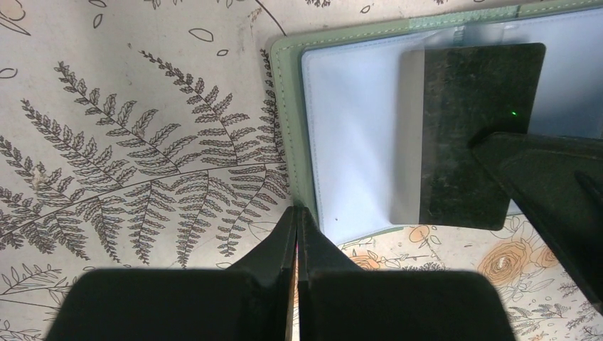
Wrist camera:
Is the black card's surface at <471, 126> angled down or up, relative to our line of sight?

Down

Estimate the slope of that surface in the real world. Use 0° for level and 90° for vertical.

26°

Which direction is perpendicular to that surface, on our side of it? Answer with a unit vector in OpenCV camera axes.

(-0.26, 0.37, -0.89)

